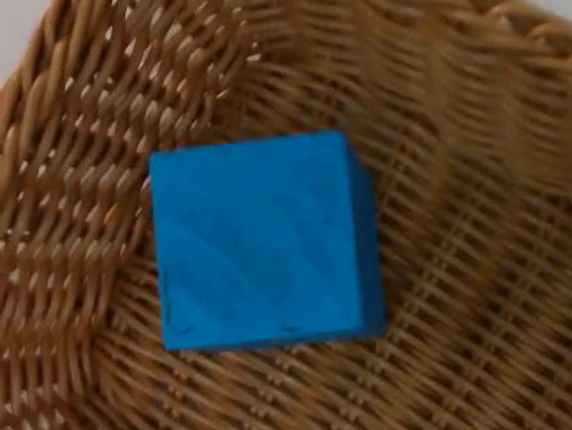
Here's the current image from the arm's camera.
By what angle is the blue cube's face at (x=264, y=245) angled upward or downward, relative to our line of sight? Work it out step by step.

Normal (right, down, forward): (-0.24, -0.21, -0.95)
Result: Upward by 11°

